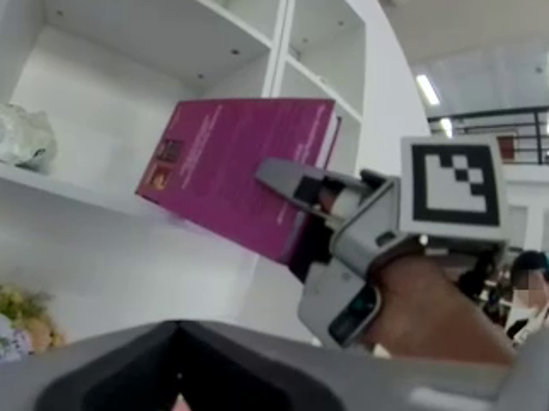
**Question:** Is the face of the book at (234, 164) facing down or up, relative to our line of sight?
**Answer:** Up.

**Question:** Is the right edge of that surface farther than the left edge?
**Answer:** No.

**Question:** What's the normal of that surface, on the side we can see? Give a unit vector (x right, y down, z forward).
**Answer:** [-0.40, -0.27, -0.87]

